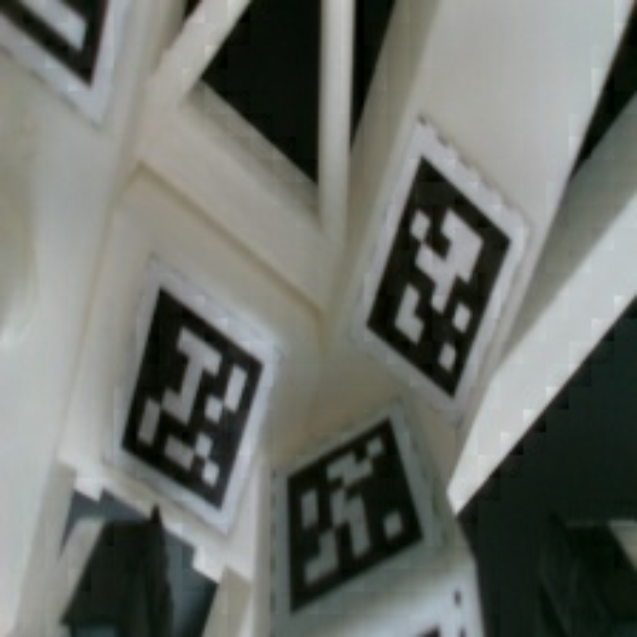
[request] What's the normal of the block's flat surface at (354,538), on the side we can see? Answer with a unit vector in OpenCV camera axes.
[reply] x=-0.32, y=-0.87, z=-0.37
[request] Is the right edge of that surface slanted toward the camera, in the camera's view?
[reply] yes
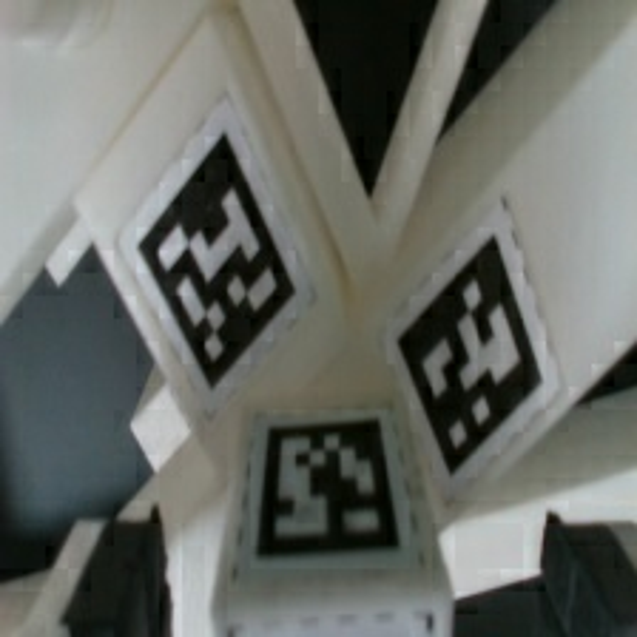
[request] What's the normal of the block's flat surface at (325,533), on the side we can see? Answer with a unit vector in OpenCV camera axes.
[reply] x=-0.06, y=-0.92, z=-0.39
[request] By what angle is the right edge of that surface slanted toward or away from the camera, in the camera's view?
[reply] 5 degrees toward the camera
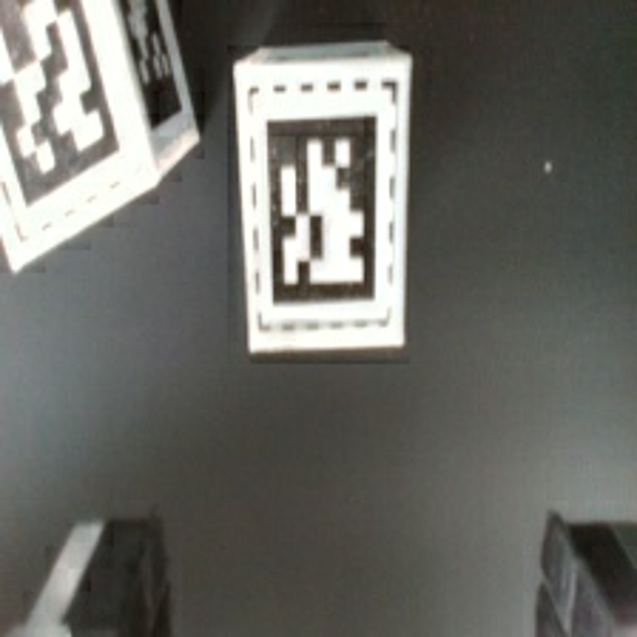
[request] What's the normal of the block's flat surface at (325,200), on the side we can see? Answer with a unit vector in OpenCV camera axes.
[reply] x=0.00, y=0.34, z=-0.94
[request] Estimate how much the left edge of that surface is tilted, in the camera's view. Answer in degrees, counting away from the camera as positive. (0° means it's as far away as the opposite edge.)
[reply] -1
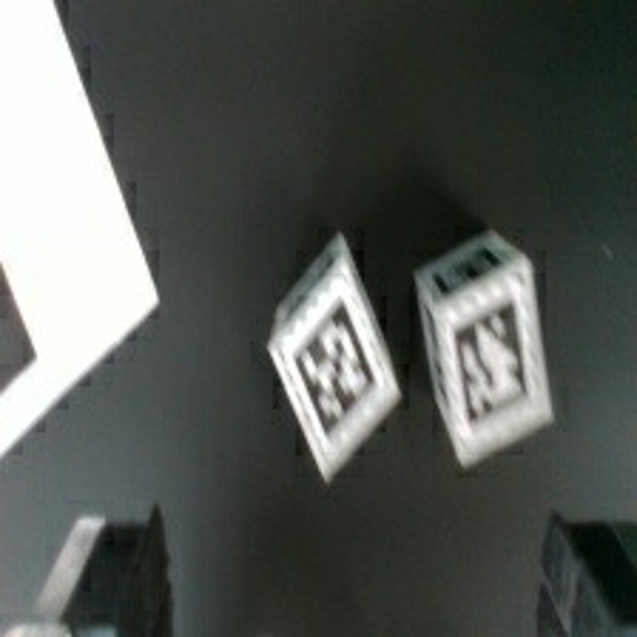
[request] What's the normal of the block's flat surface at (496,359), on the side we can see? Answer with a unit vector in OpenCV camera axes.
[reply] x=-0.03, y=0.22, z=-0.98
